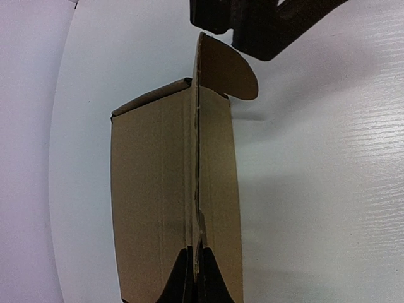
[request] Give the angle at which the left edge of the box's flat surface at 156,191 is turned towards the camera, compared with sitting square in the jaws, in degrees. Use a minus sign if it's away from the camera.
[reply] -35
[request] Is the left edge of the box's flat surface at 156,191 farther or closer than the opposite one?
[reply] farther
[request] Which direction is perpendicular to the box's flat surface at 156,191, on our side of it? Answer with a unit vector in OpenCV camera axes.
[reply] (-0.56, -0.11, -0.82)
